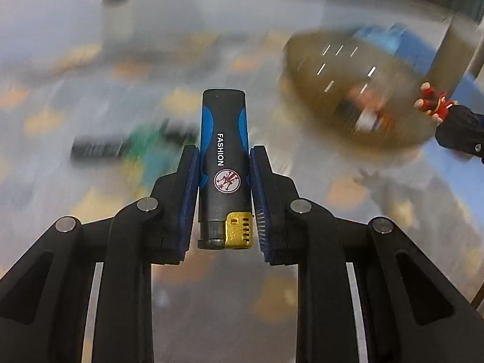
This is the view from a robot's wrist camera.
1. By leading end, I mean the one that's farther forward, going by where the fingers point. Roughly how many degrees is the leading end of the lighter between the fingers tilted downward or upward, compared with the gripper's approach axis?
Up by 35°.
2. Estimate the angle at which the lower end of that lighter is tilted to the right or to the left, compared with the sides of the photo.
0°.
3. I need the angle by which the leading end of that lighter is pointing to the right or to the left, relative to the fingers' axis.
Right by 1°.
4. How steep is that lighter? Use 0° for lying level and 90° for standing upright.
15°.
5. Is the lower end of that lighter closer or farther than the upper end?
Closer.
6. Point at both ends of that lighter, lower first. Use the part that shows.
<223, 250> and <224, 88>
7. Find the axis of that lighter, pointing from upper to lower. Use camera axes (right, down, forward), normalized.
(0.02, 0.95, -0.32)
